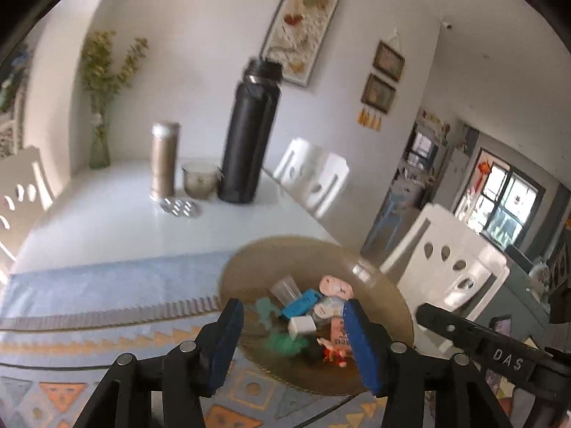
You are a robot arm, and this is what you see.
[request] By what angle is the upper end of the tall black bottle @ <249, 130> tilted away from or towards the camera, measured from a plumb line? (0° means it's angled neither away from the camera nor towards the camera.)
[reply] 2° away.
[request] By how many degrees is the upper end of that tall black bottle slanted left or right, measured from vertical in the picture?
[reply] 11° right.
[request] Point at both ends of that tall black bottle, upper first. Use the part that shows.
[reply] <266, 59> and <237, 203>
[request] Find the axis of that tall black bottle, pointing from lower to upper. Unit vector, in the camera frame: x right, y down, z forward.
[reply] [0.21, -0.89, -0.40]
